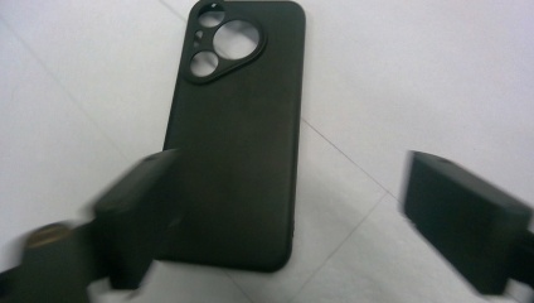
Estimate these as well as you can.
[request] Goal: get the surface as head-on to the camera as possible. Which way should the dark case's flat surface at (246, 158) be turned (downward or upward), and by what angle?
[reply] turn it 13° down
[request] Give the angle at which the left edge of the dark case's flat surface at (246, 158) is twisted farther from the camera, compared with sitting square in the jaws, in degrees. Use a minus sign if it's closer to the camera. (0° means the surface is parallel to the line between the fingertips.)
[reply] 4
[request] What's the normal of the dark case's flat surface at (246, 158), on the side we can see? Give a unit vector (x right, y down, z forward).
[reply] (-0.07, -0.25, -0.97)
